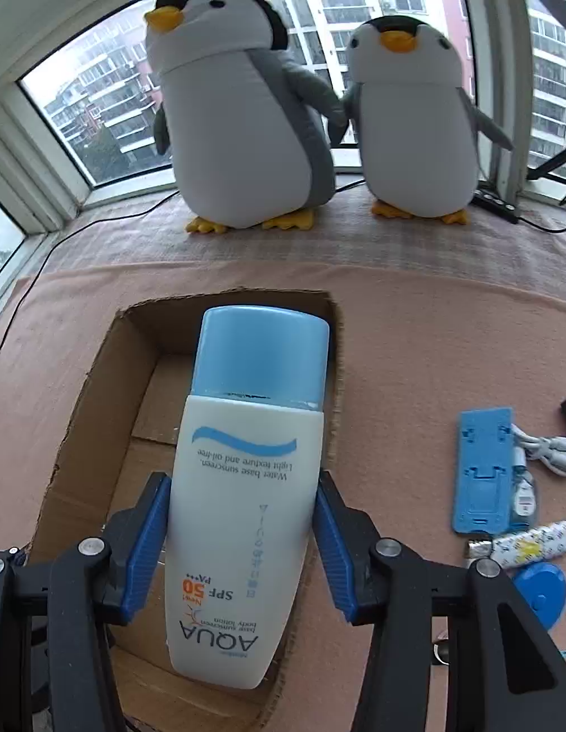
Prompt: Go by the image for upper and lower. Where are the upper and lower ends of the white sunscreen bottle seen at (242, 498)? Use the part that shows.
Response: (268, 307) and (211, 684)

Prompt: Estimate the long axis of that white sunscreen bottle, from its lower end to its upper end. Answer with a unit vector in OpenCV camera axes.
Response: (0.13, -0.98, 0.16)

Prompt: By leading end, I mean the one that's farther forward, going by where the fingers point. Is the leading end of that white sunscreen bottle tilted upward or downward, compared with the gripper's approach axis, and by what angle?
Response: up by 71 degrees

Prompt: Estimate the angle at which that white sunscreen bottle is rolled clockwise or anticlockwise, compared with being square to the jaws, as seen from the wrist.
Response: clockwise by 8 degrees

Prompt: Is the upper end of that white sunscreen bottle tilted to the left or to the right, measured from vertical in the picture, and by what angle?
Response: right by 9 degrees

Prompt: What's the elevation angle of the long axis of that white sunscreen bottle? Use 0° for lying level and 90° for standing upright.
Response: 20 degrees

